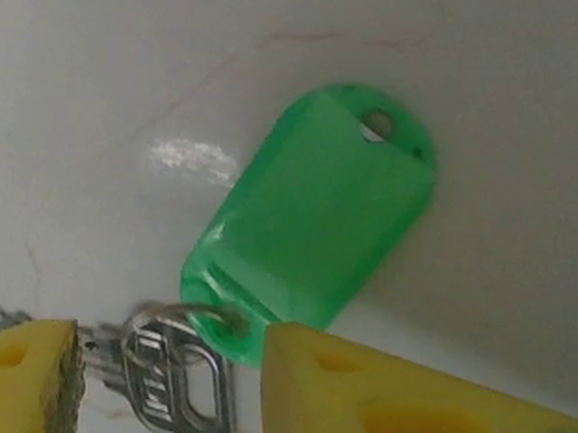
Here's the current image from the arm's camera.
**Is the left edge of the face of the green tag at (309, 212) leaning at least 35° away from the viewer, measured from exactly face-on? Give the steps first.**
Normal (right, down, forward): [-0.27, 0.38, -0.88]
Result: Nope.

